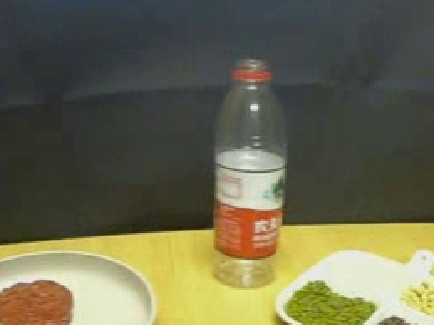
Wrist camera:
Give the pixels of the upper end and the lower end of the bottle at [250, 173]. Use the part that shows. [250, 59] and [244, 287]
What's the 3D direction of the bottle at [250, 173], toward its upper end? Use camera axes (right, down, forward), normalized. [0.02, -0.99, -0.12]
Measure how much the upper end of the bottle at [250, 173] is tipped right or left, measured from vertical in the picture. 1 deg right
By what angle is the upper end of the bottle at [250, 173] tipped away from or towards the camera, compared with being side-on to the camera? 8 deg towards
